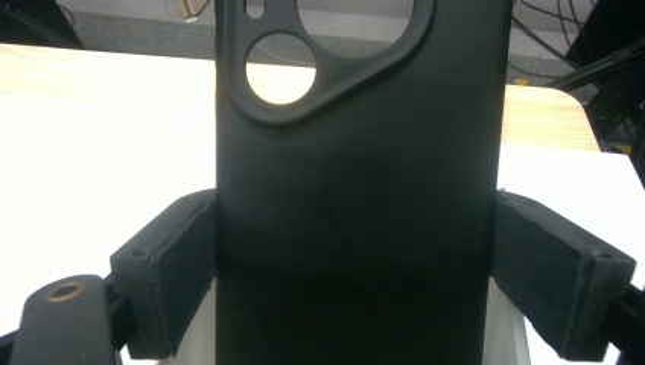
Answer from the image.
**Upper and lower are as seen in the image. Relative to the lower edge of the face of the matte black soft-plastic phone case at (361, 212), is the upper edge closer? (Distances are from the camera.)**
yes

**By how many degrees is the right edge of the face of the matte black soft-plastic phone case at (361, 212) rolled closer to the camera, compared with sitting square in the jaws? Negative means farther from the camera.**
1

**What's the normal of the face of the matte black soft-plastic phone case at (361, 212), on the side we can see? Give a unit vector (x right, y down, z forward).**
(-0.01, 0.09, -1.00)

